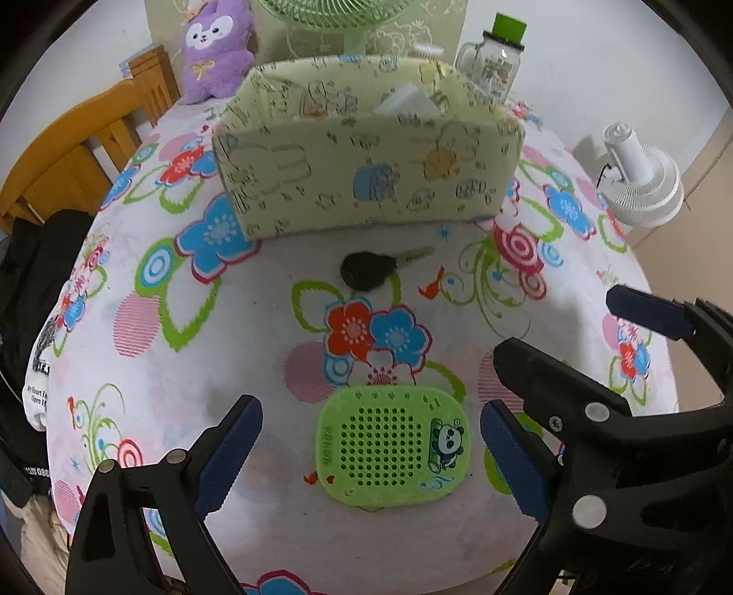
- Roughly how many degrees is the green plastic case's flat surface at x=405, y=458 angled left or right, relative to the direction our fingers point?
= 3 deg right
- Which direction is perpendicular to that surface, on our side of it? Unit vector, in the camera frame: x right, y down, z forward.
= [0.05, -0.45, -0.89]
